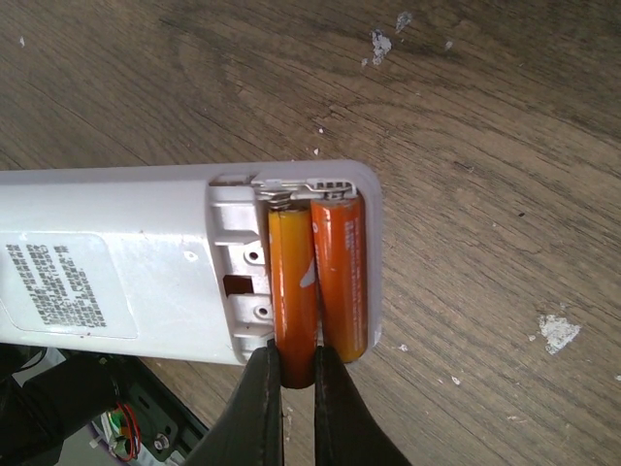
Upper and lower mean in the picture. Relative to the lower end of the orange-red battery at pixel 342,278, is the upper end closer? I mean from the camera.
Yes
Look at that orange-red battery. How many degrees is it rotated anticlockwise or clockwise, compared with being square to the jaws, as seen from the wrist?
Anticlockwise by 4°
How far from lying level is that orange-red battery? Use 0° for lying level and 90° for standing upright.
6°
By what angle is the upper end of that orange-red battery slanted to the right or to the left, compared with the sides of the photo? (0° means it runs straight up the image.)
Left by 3°
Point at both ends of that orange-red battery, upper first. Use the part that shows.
338,198 and 346,361
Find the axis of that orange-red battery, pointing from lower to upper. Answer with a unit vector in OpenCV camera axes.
x=-0.07, y=-0.93, z=-0.35
